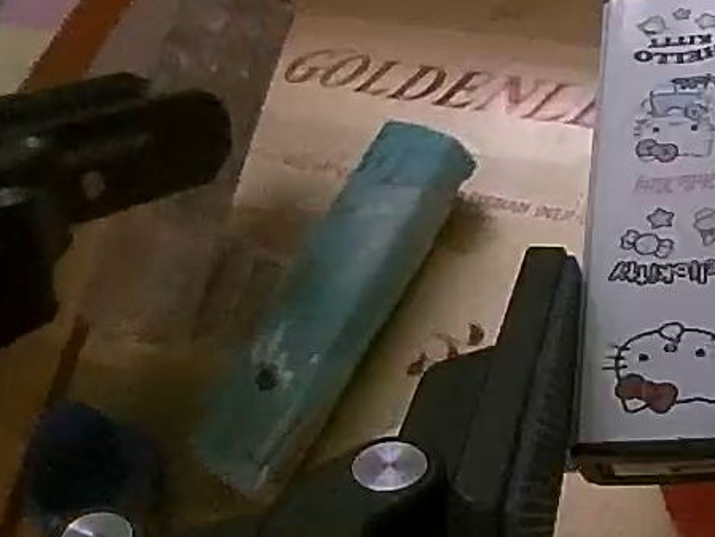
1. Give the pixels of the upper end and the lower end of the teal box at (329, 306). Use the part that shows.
(435, 125) and (228, 487)
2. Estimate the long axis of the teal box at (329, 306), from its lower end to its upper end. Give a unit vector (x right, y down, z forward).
(0.51, -0.85, 0.15)
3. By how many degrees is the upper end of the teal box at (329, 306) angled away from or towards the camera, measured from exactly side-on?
6 degrees away
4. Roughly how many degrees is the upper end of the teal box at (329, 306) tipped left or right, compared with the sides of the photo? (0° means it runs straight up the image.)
30 degrees right
